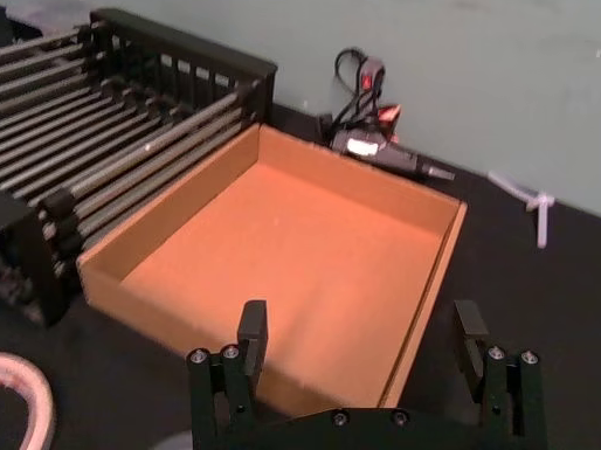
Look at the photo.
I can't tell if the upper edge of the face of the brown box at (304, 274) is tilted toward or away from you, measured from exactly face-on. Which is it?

away from me

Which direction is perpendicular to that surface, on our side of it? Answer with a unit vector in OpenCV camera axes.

[0.10, -0.73, -0.67]

